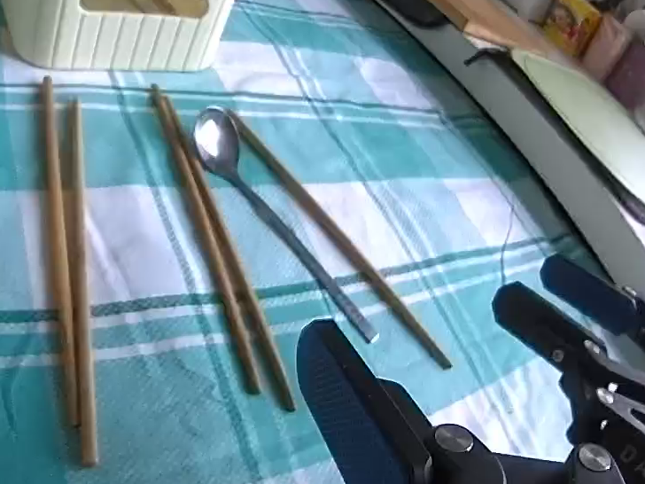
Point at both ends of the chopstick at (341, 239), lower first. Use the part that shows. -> (448, 369) and (226, 114)
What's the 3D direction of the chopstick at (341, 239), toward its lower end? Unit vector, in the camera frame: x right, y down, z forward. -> (0.65, 0.73, -0.23)
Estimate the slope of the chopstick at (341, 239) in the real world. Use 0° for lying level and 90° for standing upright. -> 0 degrees.
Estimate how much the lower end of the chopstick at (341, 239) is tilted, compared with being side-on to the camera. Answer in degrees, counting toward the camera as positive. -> 13
